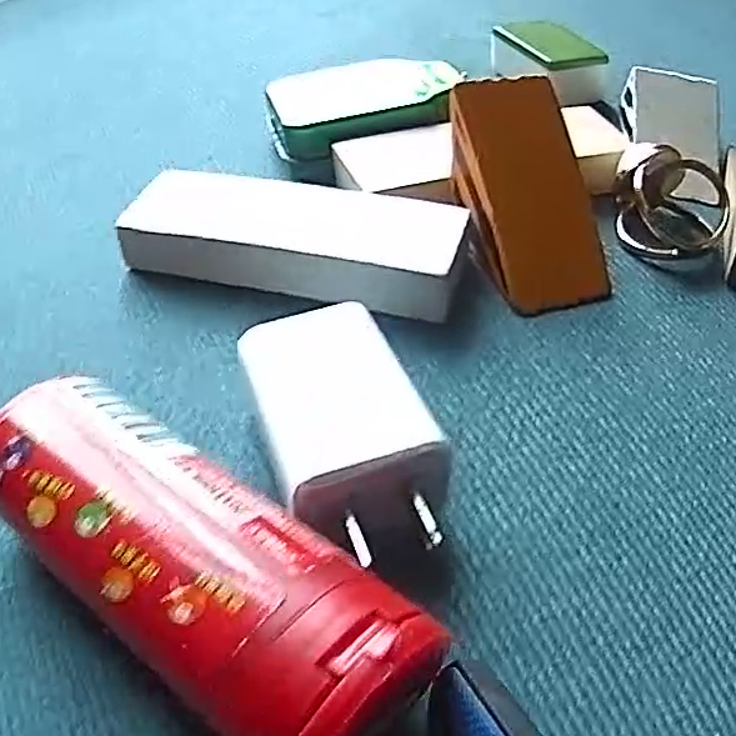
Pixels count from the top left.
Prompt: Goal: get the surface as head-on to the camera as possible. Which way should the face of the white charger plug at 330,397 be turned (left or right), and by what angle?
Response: Turn it right by 3°.

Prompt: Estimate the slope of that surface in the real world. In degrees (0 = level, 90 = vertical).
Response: 2°.

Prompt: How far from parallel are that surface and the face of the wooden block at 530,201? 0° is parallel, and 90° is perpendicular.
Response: 47°.

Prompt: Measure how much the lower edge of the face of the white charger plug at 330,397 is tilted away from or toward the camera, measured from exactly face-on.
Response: Toward by 45°.

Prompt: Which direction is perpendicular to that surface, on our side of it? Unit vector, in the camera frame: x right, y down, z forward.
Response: [-0.01, -0.73, -0.68]

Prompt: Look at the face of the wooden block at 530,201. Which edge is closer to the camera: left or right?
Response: Left.

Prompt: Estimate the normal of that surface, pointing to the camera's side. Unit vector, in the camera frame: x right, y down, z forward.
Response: [0.23, -0.02, -0.97]

